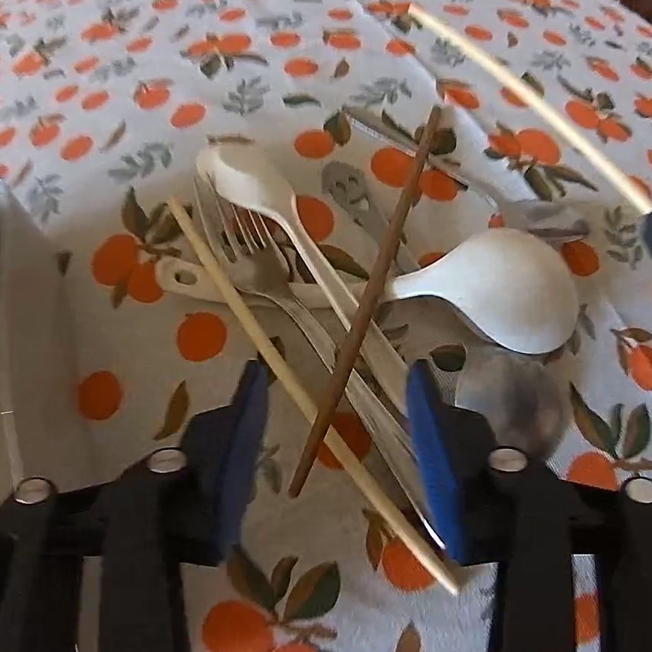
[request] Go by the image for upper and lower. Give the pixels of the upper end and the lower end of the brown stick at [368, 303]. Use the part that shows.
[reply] [439, 106] and [291, 497]
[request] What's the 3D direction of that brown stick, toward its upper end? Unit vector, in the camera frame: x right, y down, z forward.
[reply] x=0.36, y=-0.85, z=0.38
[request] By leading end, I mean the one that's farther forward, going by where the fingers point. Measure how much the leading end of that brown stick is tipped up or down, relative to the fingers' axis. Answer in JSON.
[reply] {"direction": "up", "degrees": 42}
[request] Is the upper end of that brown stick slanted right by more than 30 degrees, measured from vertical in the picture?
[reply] no
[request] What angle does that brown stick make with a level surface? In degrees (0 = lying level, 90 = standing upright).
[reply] 0 degrees
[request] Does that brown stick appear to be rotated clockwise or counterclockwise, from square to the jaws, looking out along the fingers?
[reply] clockwise
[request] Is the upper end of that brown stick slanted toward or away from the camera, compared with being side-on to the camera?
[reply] away
